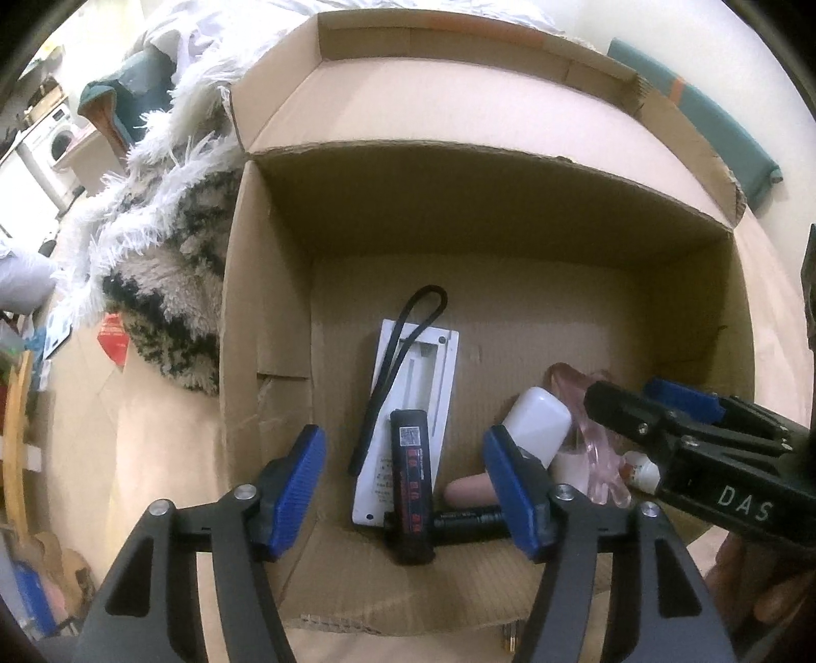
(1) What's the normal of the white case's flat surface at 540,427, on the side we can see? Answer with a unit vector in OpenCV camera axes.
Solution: x=0.07, y=-0.25, z=-0.96
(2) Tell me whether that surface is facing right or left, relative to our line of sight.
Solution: Right
